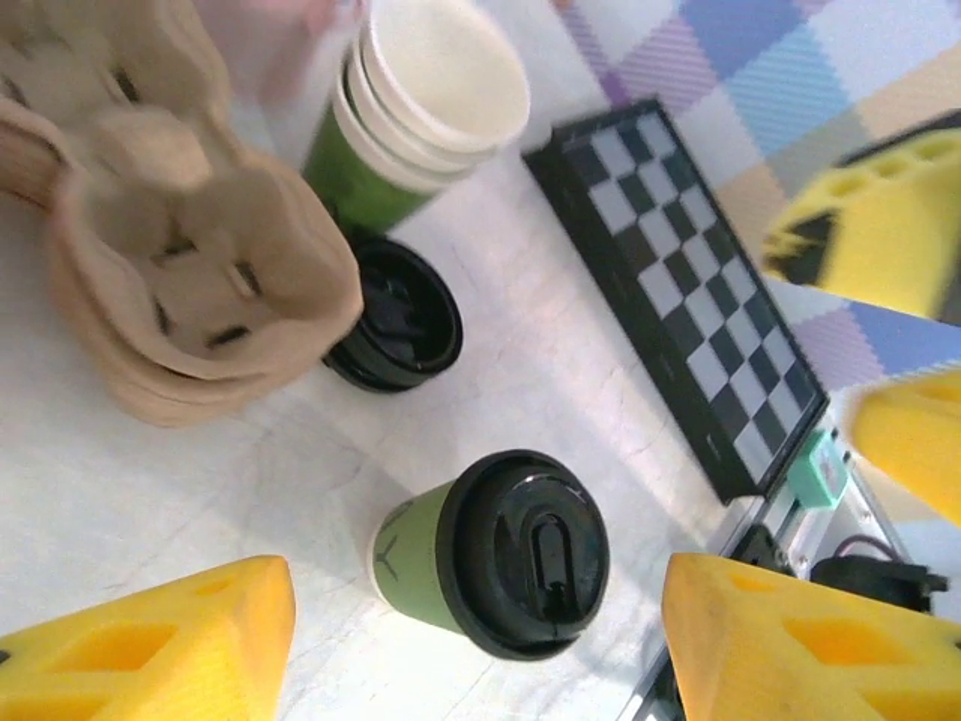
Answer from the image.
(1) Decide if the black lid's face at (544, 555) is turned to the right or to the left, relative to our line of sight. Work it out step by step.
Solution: Normal (right, down, forward): (0.52, -0.33, -0.79)
Result: to the right
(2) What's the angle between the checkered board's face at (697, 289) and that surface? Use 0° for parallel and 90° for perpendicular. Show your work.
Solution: Normal (right, down, forward): (0.55, -0.29, -0.78)
Other normal: (0.52, -0.33, -0.79)
Result: 3°
